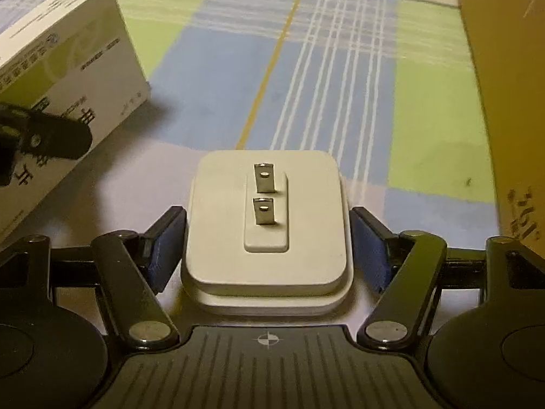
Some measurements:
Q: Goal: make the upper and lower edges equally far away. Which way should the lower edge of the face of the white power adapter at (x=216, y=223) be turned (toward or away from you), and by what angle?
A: turn it 22° away from me
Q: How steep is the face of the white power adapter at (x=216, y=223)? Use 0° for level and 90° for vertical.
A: 2°
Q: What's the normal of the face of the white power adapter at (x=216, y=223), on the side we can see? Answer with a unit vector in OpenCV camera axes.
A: x=-0.02, y=-0.41, z=-0.91
